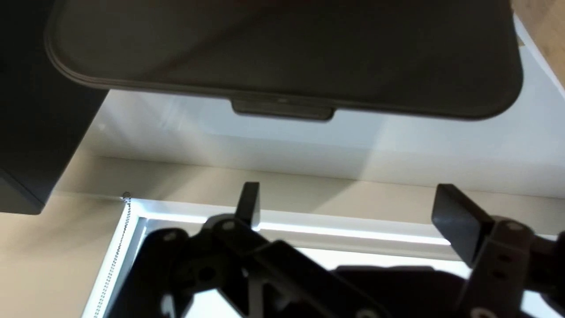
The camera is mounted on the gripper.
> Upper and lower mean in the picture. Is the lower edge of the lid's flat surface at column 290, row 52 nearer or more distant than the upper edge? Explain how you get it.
Normal (right, down, forward): (0.03, -0.32, -0.95)
Result: nearer
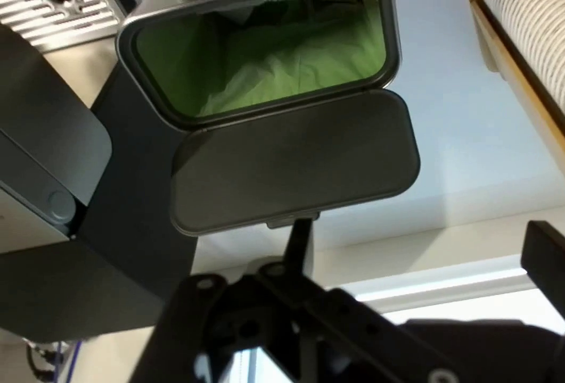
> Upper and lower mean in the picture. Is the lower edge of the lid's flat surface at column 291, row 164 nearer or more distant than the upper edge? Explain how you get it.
Normal (right, down, forward): (-0.33, -0.39, -0.86)
Result: nearer
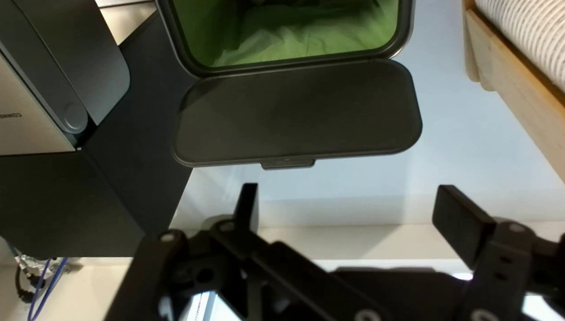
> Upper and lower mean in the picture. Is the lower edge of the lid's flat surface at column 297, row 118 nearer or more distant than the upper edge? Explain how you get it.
Normal (right, down, forward): (-0.18, -0.51, -0.84)
Result: nearer
